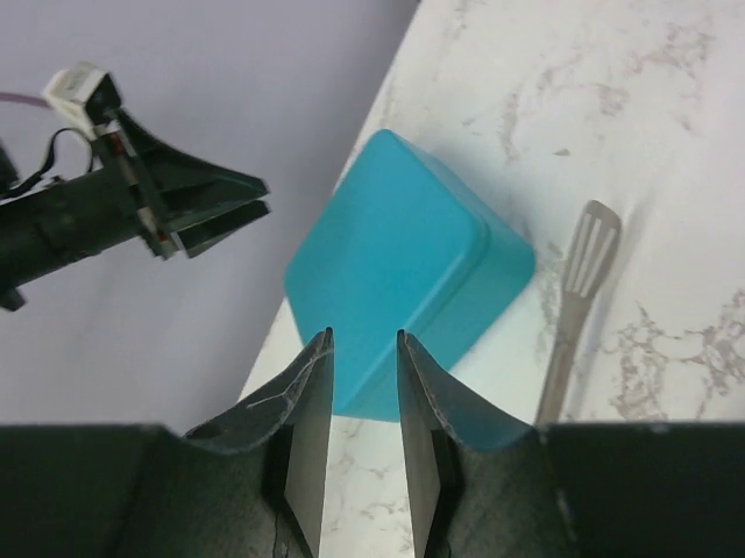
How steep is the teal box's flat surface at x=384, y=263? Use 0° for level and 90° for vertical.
0°
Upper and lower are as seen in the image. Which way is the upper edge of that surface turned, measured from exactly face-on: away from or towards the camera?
away from the camera
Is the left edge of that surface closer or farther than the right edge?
farther
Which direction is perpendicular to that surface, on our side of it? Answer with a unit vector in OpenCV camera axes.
(-0.76, -0.27, -0.59)
